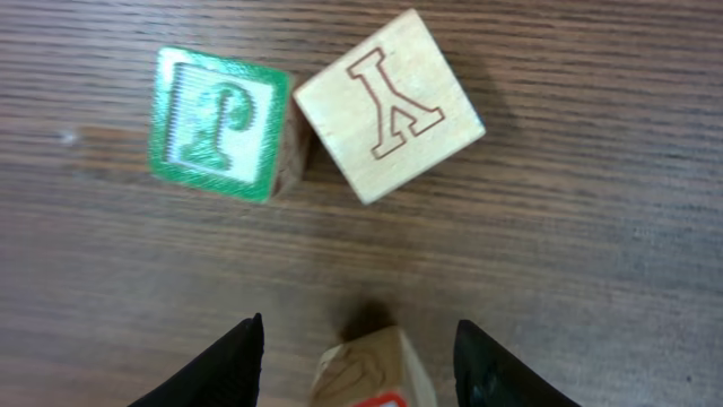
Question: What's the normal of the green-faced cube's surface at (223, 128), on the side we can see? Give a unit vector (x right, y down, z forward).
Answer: x=-0.10, y=0.23, z=-0.97

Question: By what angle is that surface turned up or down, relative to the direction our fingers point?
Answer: Up by 11°

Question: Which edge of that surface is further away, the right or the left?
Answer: Left

